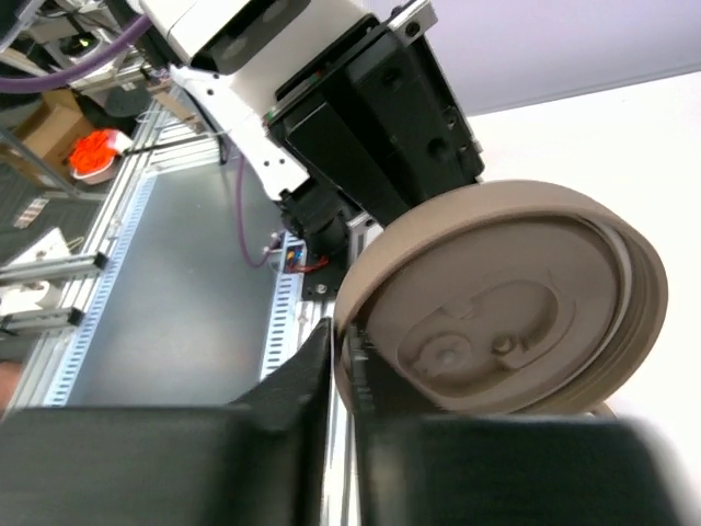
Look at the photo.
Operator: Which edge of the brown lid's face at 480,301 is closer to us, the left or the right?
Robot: left
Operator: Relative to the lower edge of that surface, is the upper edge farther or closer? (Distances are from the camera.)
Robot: closer
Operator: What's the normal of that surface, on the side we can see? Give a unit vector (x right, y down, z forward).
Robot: (0.16, 0.49, -0.86)
